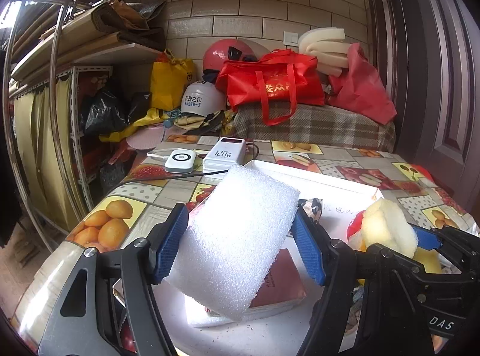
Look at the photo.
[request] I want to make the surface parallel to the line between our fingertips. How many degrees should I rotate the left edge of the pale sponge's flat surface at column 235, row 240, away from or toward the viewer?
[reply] turn it 1° toward the viewer
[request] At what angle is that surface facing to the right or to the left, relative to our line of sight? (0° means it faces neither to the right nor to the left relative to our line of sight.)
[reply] 1° left
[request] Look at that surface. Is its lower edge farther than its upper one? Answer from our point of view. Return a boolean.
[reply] false
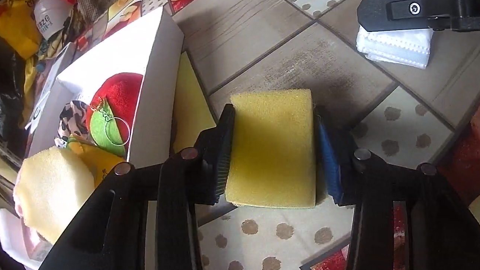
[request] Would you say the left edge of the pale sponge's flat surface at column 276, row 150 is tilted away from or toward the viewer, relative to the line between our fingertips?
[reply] away
